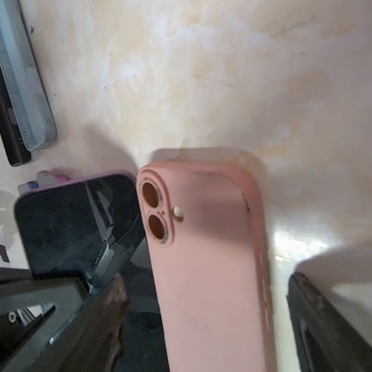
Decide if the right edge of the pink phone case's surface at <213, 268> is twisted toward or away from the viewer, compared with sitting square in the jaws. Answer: Toward
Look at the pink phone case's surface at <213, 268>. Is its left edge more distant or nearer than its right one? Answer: More distant
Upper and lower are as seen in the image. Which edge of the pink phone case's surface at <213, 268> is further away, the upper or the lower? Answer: The lower edge
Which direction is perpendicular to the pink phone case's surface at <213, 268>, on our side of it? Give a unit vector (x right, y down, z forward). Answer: [-0.64, 0.31, -0.70]
